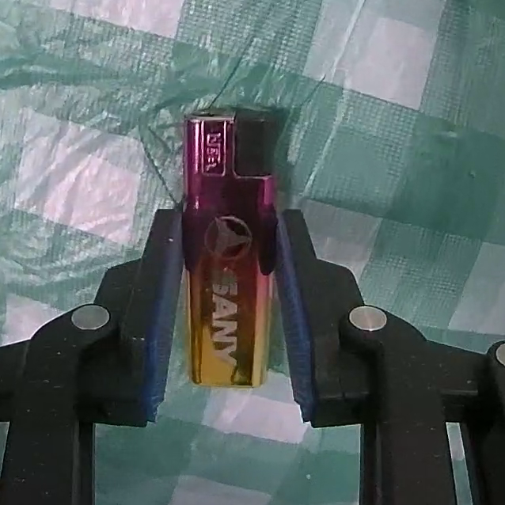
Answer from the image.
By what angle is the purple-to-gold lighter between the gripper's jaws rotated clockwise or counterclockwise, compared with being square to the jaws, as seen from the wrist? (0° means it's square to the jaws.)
2 deg counterclockwise
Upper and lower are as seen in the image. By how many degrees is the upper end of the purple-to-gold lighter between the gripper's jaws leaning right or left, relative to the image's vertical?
1 deg left
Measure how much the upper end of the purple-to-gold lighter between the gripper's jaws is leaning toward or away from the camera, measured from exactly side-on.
19 deg toward the camera
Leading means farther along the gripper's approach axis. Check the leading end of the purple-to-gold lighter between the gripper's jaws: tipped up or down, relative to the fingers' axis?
up
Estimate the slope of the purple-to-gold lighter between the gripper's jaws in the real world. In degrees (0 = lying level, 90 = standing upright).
6 deg
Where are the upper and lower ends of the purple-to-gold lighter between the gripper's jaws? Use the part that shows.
(226,112) and (233,386)
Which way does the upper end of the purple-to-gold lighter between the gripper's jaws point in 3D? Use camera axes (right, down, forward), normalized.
(-0.02, -0.95, -0.31)
